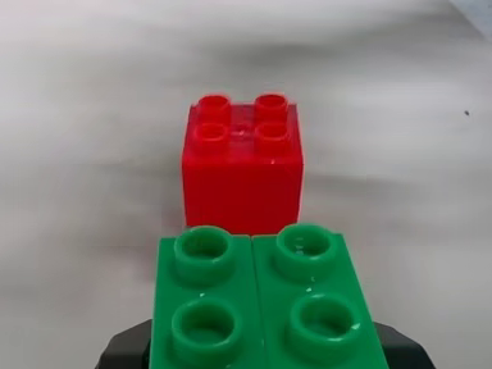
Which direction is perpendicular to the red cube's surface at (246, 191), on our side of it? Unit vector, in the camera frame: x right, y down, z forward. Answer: [0.03, 0.50, -0.87]
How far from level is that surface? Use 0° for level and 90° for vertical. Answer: 86 degrees
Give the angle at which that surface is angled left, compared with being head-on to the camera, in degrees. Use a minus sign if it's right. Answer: -2
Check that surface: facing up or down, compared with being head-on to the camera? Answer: down
